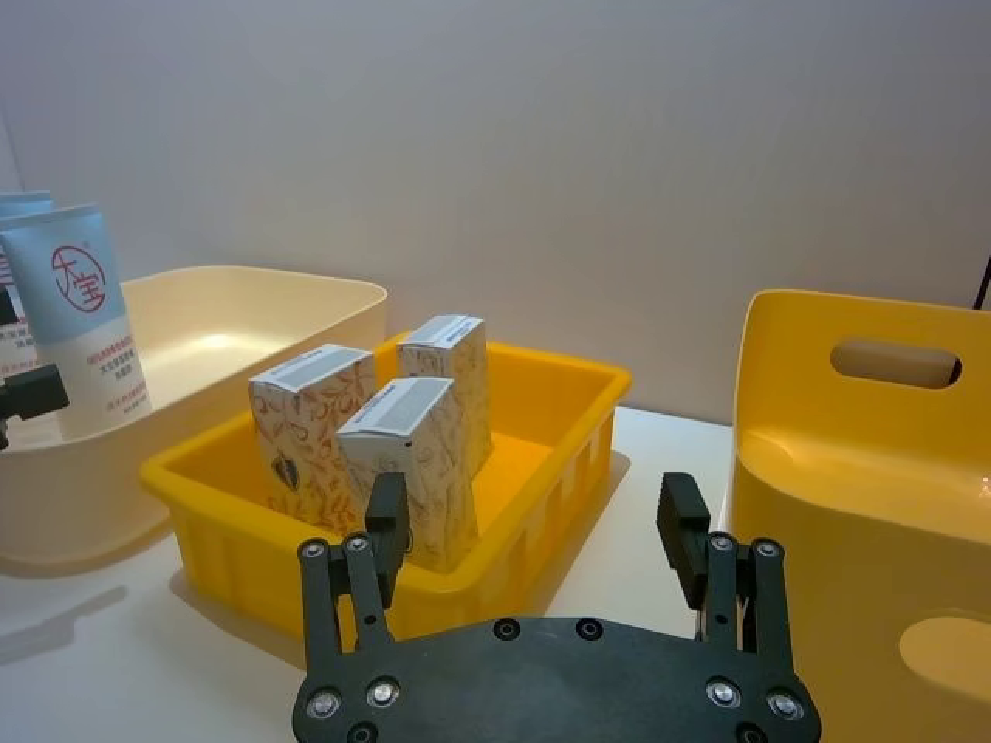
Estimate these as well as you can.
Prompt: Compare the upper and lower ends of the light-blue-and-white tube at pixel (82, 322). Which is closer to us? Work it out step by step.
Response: Ends: lower (118, 424); upper (44, 211)
Axis, upper to lower (right, down, forward): [0.04, 0.90, 0.43]
Result: The upper end.

